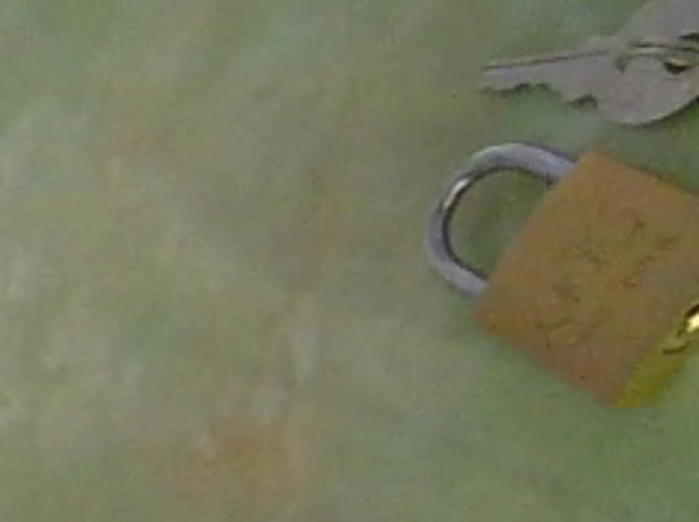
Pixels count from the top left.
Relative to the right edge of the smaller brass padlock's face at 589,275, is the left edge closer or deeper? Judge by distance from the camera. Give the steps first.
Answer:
Normal (right, down, forward): [-0.58, -0.12, -0.81]
Result: Deeper
